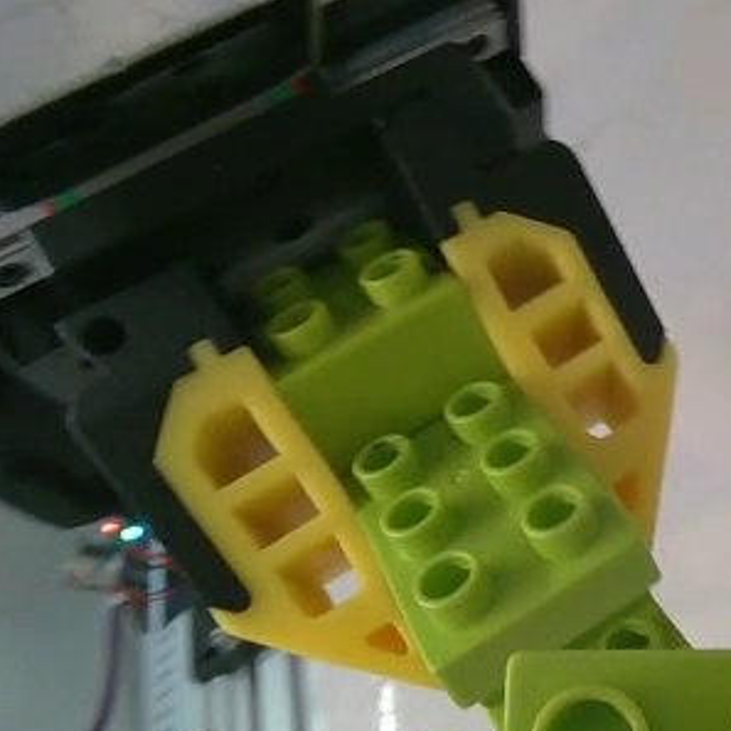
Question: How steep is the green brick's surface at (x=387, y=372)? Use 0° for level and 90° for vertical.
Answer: 75°

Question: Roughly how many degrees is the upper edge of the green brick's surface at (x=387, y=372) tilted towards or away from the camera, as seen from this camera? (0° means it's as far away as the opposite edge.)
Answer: 17° towards

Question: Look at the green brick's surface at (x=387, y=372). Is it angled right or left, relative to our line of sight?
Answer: right

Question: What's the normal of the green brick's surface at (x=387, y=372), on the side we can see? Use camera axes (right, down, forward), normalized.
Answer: [0.13, 0.29, -0.95]

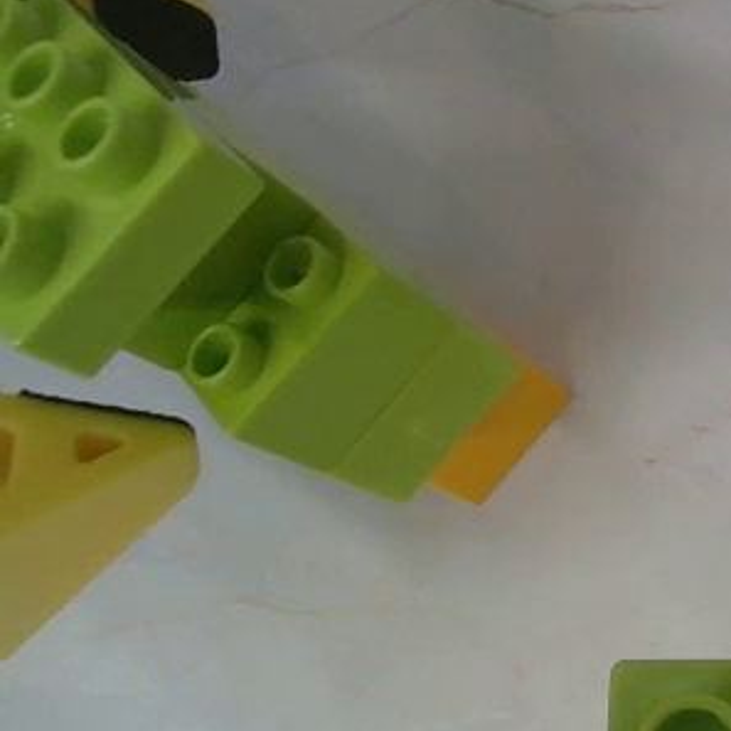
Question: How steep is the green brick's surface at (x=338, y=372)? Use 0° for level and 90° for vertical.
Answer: 90°

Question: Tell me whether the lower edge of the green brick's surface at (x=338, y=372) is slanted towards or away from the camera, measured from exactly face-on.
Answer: away

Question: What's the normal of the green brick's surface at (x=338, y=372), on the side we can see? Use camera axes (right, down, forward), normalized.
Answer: [0.52, 0.46, -0.72]

